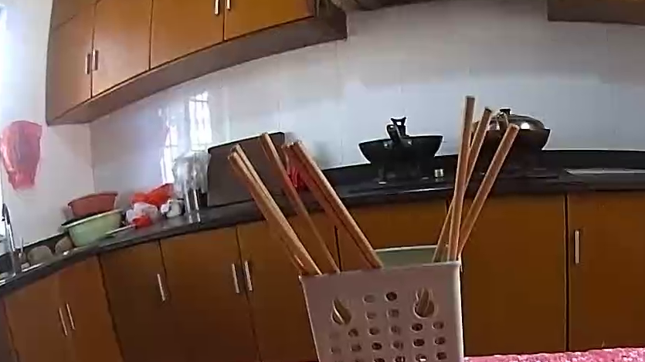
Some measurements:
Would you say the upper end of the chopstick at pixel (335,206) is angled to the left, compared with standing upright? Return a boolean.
True
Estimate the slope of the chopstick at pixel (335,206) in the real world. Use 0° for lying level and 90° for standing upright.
58°
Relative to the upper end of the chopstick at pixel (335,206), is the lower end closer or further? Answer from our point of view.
Further
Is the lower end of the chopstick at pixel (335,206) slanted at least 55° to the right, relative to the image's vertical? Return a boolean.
False
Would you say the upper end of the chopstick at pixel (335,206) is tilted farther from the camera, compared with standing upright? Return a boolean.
False
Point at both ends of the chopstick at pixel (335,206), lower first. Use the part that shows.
(378,269) and (292,143)
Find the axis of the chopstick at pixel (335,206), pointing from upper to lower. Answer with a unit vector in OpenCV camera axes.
[0.54, 0.79, 0.30]
